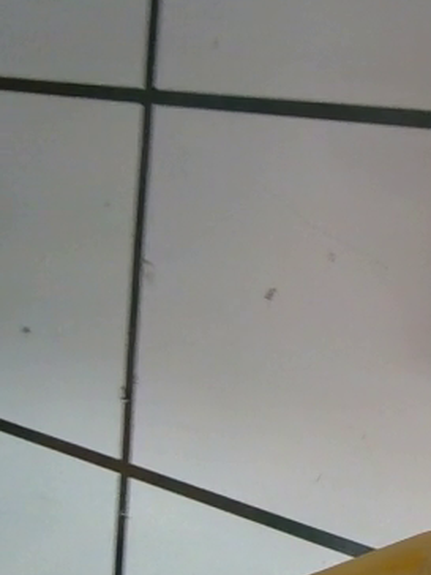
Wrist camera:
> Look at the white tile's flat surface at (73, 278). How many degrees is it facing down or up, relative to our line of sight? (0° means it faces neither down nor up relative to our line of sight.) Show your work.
Normal (right, down, forward): [-0.70, 0.03, -0.71]
Result: Down by 3 deg
